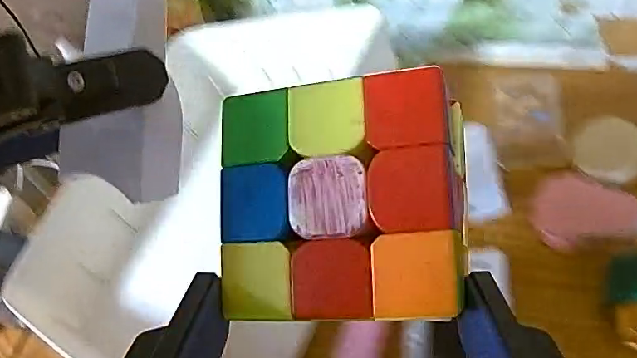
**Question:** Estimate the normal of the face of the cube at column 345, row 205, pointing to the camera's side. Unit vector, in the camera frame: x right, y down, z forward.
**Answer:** (-0.34, -0.12, -0.93)

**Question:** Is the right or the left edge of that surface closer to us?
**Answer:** Right.

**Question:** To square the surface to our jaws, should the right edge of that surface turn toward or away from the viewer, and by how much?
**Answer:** Turn it 17 deg away from the viewer.

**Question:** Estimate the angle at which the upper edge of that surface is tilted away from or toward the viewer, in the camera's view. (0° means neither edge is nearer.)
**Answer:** 4 deg away.

